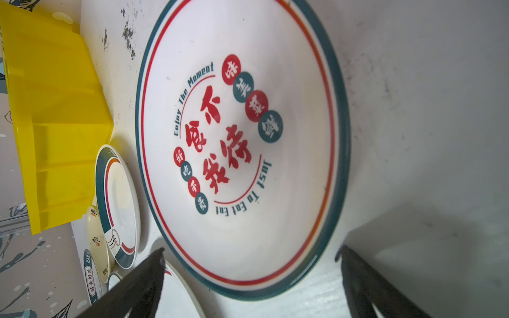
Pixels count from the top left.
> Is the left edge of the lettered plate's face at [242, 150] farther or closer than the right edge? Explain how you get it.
Normal (right, down, forward): x=-0.57, y=0.11, z=-0.81
Result: farther
